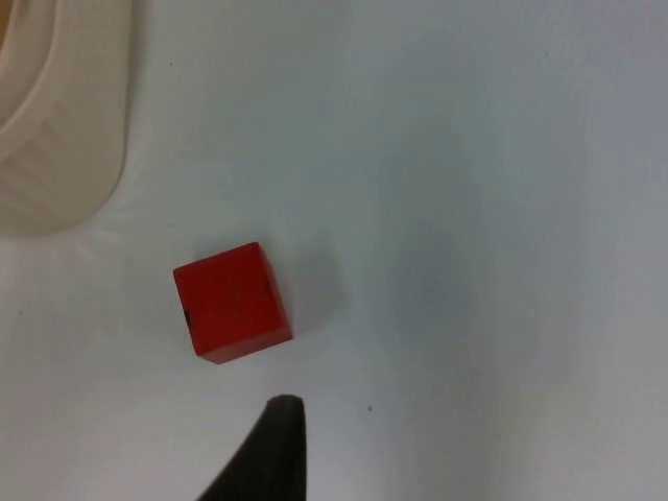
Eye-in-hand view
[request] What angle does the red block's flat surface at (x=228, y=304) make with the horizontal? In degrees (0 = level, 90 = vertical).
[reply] 2 degrees.
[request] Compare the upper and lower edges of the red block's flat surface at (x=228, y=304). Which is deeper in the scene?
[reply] Upper.
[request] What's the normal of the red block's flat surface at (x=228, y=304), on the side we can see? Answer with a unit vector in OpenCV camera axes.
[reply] (-0.06, -0.30, -0.95)
